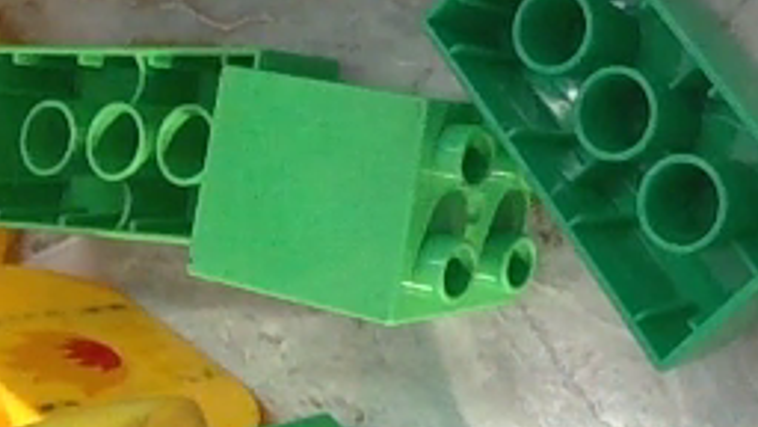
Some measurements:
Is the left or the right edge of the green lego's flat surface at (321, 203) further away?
Left
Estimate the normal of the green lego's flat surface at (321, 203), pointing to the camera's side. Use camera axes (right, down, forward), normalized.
[-0.61, 0.03, -0.79]
